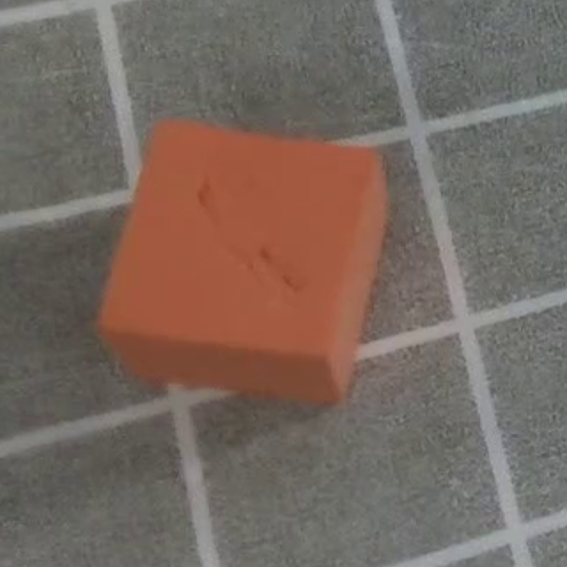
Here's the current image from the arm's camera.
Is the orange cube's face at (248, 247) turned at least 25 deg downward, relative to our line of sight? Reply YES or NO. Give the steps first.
Normal (right, down, forward): x=-0.09, y=-0.25, z=-0.96
Result: NO
